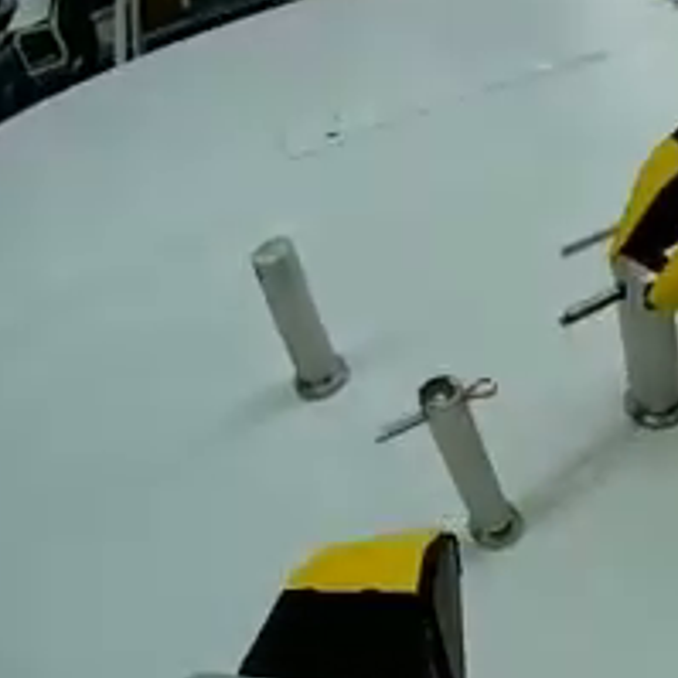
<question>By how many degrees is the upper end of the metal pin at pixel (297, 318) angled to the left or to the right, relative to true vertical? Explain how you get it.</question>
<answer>Ends: upper (269, 240); lower (330, 394)
Axis, lower to upper (right, down, forward): (-0.32, -0.77, -0.56)
Up: (-0.31, -0.76, -0.57)
Result: 0°</answer>
